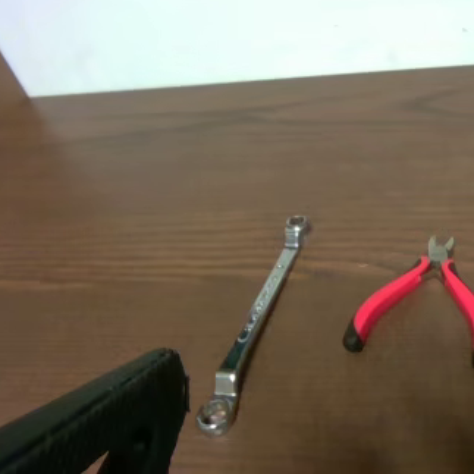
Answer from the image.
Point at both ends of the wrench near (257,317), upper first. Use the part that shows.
(304,217) and (204,433)
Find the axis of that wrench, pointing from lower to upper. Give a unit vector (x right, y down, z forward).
(0.37, -0.65, 0.66)
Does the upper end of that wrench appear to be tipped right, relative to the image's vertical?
Yes
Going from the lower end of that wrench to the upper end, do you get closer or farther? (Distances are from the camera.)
Farther
